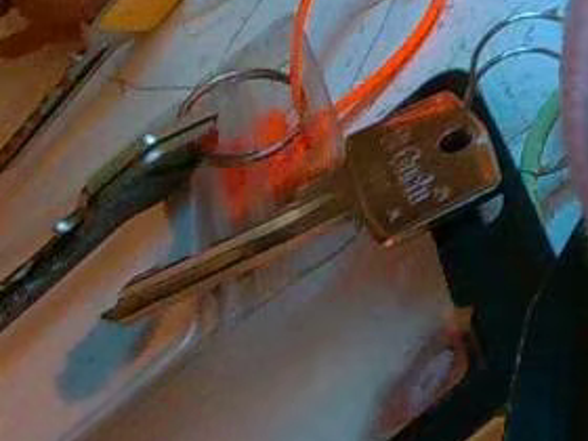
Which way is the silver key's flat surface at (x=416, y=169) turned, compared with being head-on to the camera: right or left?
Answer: left
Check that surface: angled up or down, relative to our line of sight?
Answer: up
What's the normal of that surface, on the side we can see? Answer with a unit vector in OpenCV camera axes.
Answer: (-0.41, -0.32, -0.85)
